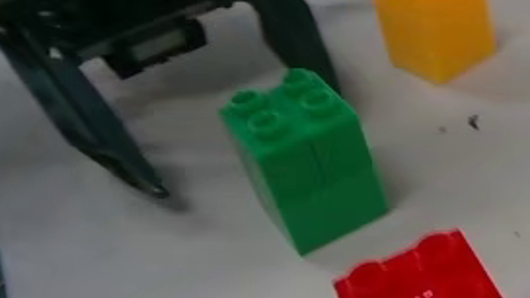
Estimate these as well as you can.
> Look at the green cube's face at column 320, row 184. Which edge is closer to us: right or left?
left
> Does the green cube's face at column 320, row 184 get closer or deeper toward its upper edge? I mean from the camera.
closer
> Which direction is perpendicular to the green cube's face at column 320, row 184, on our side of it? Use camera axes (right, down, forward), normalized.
(0.27, 0.35, -0.90)
